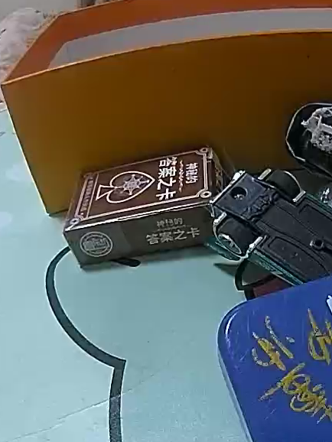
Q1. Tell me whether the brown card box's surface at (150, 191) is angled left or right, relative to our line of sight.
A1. Left.

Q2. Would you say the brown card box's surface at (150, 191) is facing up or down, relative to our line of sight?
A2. Up.

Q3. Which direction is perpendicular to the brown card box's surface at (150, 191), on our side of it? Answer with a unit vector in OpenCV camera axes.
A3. x=-0.22, y=-0.74, z=-0.63

